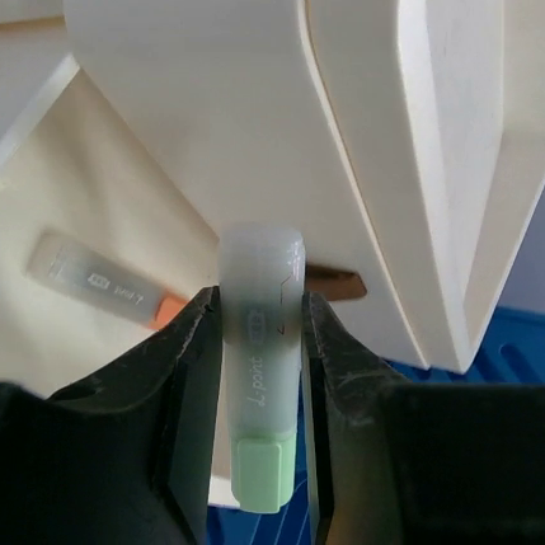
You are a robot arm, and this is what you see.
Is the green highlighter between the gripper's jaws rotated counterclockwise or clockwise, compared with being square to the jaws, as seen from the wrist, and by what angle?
Clockwise by 1°.
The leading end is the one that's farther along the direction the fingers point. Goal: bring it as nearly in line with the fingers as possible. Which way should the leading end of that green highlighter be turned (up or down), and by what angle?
Turn it down by 65°.
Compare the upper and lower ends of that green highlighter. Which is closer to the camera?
Upper.
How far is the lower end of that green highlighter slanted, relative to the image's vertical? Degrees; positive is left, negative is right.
0
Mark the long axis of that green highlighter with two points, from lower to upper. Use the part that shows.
261,514 and 262,225
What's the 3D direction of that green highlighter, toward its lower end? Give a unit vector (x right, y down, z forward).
x=-0.01, y=0.87, z=0.49
